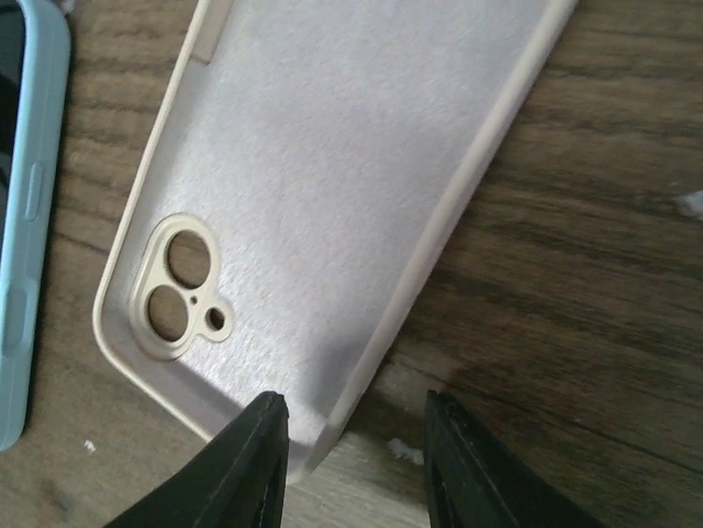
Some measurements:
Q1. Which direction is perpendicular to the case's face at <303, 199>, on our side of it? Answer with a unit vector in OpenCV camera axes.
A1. x=-0.34, y=0.06, z=-0.94

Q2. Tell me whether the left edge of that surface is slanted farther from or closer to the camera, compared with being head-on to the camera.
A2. Farther from the camera

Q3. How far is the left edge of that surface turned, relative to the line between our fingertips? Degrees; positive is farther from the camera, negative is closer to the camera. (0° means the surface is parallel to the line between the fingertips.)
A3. 19

